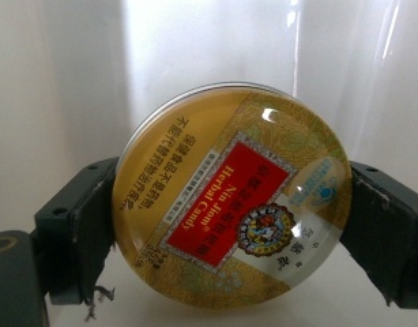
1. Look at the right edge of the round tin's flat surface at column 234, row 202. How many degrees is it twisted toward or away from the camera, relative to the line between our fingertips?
3° away
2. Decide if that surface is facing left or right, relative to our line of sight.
Right
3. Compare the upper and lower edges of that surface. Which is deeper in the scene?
Lower
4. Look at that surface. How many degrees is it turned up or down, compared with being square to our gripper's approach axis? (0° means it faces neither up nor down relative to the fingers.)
2° up
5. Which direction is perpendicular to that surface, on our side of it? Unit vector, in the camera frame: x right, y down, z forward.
x=0.10, y=0.28, z=-0.96
